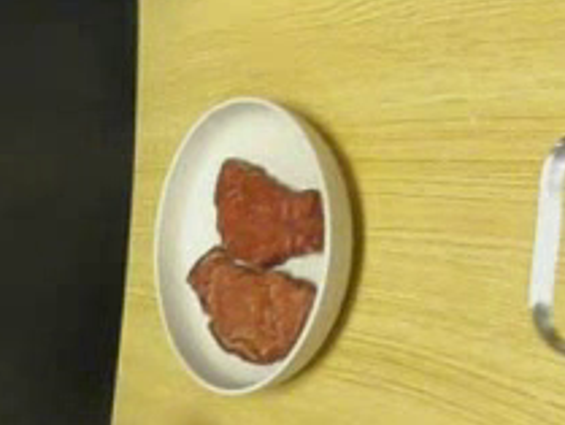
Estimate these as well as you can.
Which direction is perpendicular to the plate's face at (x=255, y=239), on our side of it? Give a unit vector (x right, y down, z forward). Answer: x=-0.78, y=-0.10, z=-0.62
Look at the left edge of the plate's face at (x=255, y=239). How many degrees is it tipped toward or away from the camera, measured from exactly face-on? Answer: away by 53°
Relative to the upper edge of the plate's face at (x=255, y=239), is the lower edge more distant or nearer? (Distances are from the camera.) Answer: nearer
